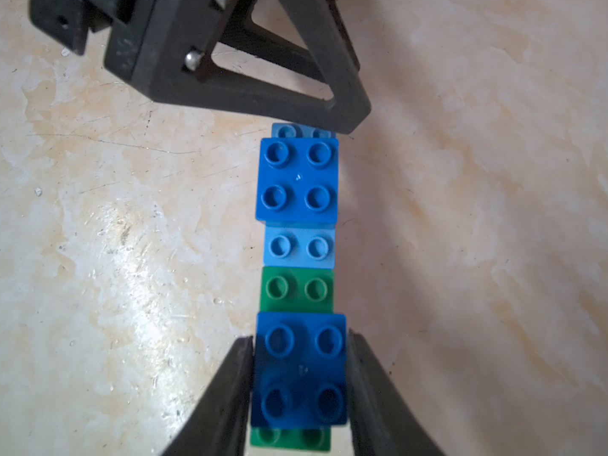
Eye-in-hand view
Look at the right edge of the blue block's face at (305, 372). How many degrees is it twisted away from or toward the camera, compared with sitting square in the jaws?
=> Away by 4 degrees.
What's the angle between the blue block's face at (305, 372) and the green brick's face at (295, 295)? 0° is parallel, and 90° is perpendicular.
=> 11 degrees.
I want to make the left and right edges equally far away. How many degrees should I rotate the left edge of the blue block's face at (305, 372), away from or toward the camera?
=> Turn it away from the camera by 5 degrees.
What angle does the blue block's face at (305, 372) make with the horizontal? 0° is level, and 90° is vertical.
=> 8 degrees.
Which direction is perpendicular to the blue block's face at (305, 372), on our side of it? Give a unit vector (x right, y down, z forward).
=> x=0.09, y=-0.09, z=-0.99
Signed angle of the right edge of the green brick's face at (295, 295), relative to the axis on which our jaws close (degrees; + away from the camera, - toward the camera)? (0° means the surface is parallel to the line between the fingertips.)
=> -1
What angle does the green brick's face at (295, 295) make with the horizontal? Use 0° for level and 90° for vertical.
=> 4 degrees.
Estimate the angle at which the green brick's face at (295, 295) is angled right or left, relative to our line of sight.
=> Left by 2 degrees.
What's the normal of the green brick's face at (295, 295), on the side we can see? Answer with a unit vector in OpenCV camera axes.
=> x=0.00, y=-0.27, z=-0.96
